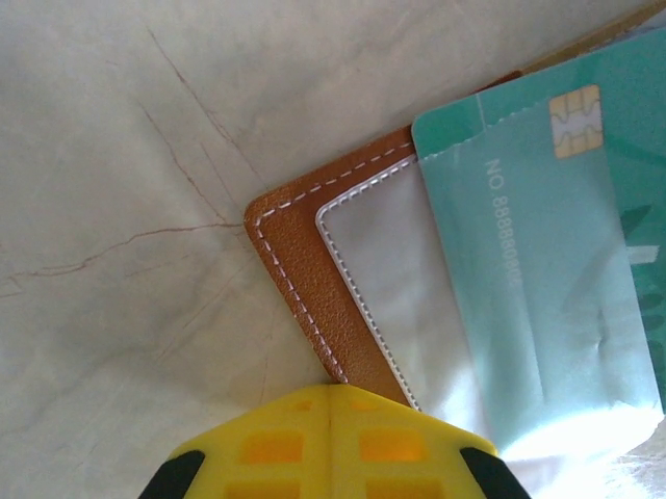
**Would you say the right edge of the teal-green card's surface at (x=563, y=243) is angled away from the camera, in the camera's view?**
yes

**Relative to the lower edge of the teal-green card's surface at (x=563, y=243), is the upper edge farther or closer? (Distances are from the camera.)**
closer

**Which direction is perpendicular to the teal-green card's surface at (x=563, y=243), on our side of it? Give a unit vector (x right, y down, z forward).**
[0.13, 0.33, -0.93]

